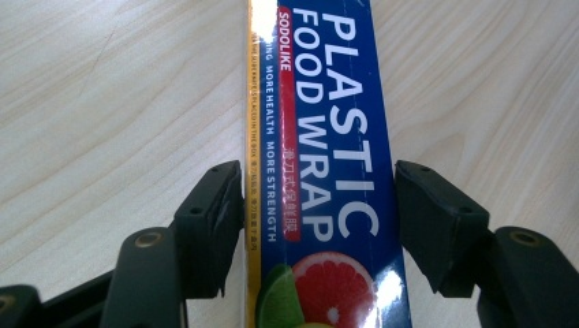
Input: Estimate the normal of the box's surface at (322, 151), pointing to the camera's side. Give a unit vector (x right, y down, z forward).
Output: (0.19, -0.30, -0.93)
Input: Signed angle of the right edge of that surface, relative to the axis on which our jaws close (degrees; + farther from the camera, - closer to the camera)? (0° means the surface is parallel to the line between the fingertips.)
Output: 11
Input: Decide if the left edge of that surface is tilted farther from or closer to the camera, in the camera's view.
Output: Closer.
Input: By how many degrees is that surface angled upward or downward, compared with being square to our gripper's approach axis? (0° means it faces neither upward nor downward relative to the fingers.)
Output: Up by 35°.
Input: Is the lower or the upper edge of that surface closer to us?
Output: Lower.
